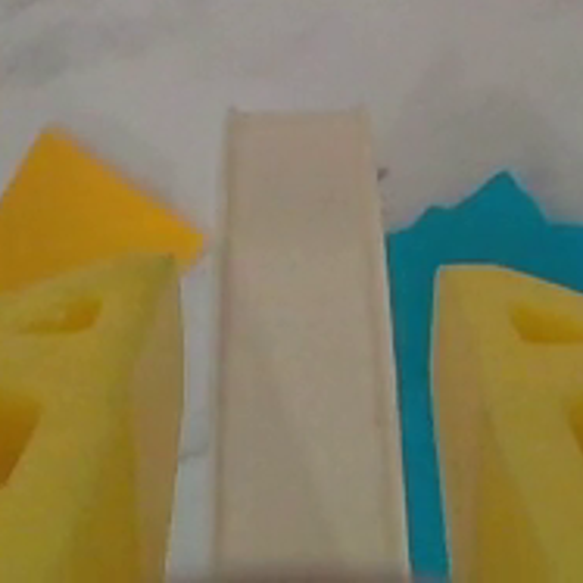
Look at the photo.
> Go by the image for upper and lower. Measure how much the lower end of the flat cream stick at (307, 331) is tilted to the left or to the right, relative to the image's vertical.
2° right
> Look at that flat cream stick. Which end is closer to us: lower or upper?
lower
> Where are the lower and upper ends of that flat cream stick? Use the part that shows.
(314, 579) and (301, 111)
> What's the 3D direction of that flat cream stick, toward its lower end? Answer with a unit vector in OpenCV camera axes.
[0.02, 0.82, -0.57]
